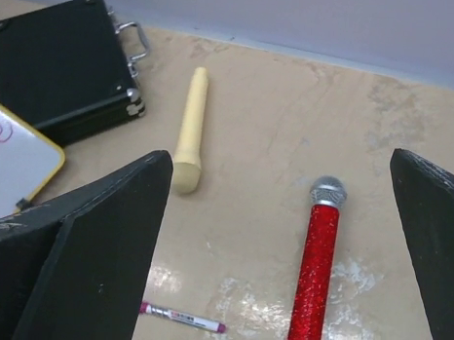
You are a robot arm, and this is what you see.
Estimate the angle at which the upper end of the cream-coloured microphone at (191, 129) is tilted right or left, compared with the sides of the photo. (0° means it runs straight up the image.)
right by 9°
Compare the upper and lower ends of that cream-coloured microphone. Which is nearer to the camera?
lower
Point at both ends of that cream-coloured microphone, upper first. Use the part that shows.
(201, 67) and (182, 193)
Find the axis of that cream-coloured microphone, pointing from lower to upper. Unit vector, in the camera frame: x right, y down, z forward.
x=0.05, y=-0.84, z=0.54
